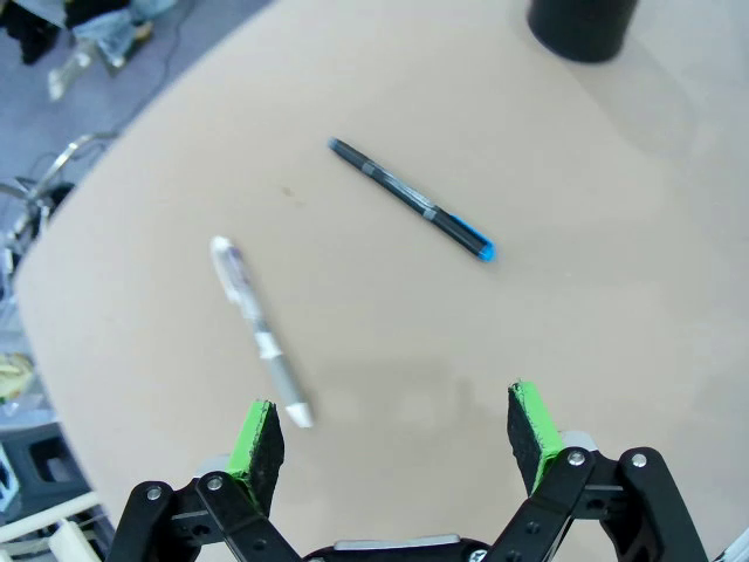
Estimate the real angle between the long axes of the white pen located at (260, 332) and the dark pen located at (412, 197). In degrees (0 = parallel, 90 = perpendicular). 20 deg
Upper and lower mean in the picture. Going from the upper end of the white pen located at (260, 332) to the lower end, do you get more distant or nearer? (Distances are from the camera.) Nearer
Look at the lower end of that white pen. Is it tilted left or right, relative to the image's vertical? Right
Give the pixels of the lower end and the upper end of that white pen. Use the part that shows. (309, 427) and (216, 236)
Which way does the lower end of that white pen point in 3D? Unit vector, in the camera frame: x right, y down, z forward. x=0.49, y=0.83, z=-0.25
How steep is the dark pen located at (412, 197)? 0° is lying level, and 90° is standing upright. 0 deg
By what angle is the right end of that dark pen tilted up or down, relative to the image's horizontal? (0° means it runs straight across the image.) 35 deg down
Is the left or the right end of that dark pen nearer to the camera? The right end
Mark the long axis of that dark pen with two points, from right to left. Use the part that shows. (493, 257) and (329, 140)
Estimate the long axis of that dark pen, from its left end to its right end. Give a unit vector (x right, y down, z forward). x=0.76, y=0.61, z=-0.23
